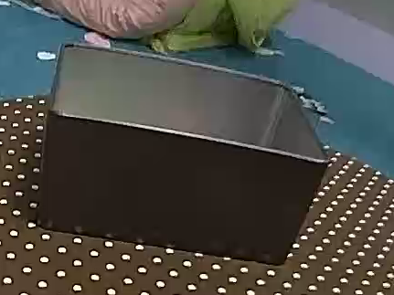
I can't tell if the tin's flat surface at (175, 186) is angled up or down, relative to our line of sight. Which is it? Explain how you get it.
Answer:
Normal (right, down, forward): [0.12, 0.51, -0.85]
Result: down
